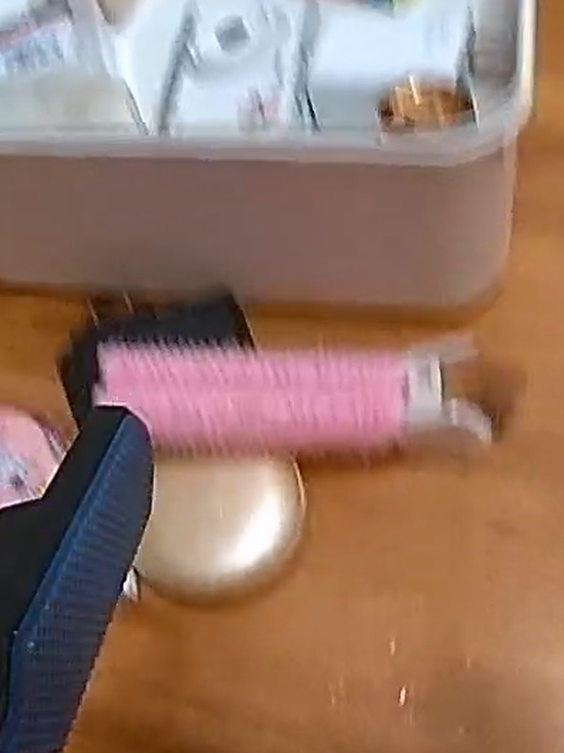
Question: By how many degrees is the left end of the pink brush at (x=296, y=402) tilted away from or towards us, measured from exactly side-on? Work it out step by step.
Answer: Ends: left (x=97, y=396); right (x=495, y=402)
Axis, right to left (right, down, forward): x=-1.00, y=-0.02, z=-0.07
Result: Towards by 5°

